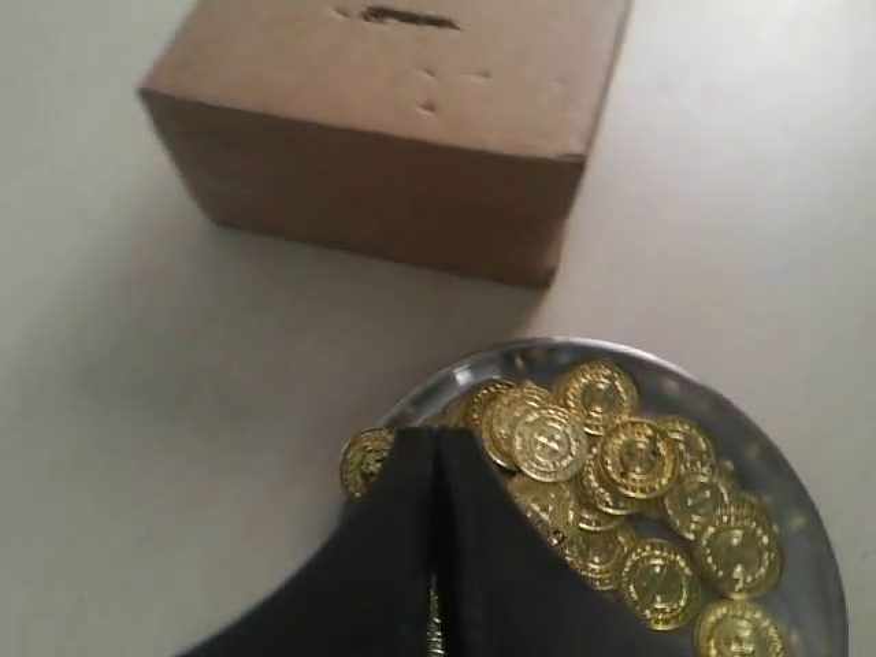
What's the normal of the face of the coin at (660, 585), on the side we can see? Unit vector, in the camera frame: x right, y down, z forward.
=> (-0.08, -0.39, -0.92)
